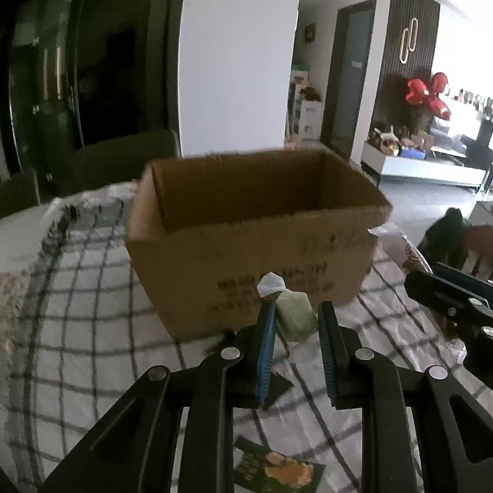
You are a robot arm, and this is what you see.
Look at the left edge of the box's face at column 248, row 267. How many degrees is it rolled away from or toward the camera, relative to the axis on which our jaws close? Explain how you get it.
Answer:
Normal (right, down, forward): [0.18, 0.66, -0.73]
Line between the fingertips: [0.98, 0.01, -0.19]
Result: 18 degrees toward
